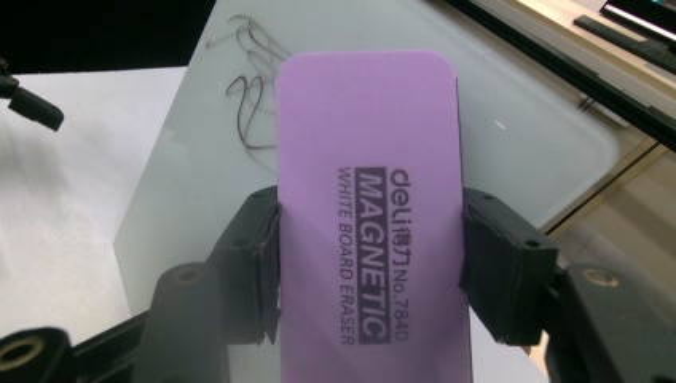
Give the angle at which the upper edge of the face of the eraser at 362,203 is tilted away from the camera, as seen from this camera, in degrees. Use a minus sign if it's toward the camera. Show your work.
Normal (right, down, forward): [-0.09, -0.07, -0.99]
Result: 2
